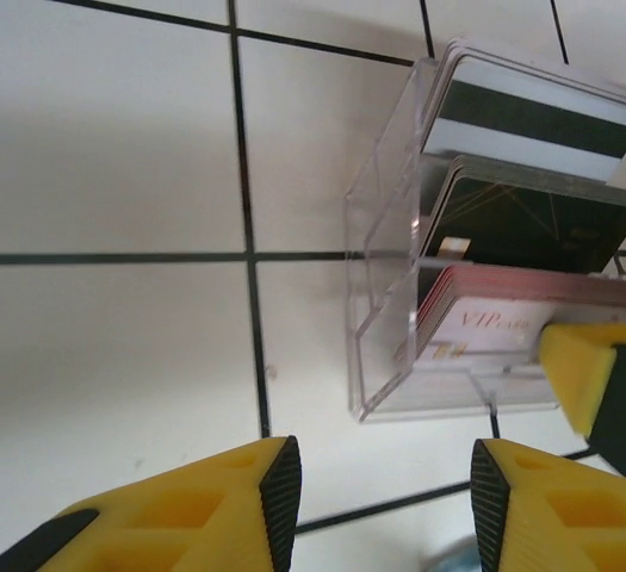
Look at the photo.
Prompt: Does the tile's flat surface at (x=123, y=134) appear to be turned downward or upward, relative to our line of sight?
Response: Up

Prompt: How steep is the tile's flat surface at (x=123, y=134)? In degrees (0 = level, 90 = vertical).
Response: 0°

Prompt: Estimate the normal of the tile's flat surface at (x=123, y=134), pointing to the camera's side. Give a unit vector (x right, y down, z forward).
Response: x=0.29, y=-0.22, z=-0.93

